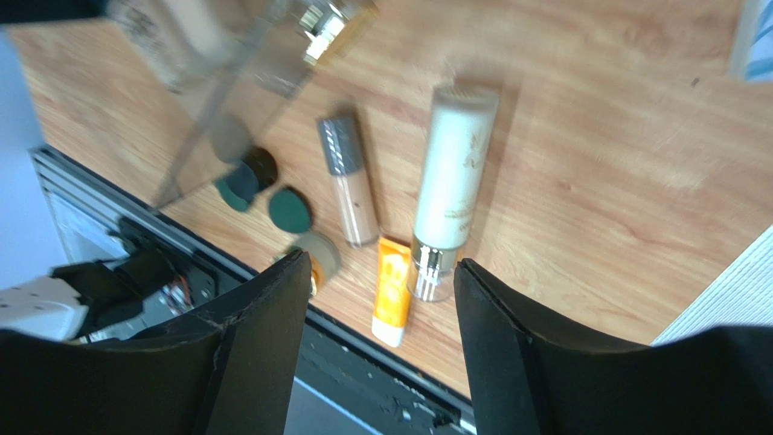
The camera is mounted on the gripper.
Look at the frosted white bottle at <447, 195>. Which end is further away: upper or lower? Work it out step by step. Ends: upper <467, 84>; lower <426, 301>
Axis, lower to upper (right, down, forward): x=0.09, y=-0.85, z=-0.51
Result: lower
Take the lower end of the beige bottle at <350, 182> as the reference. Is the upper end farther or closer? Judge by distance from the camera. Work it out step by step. Ends: upper <335, 116>; lower <365, 246>
Axis, lower to upper (right, down, forward): x=-0.18, y=-0.90, z=-0.40
Result: closer
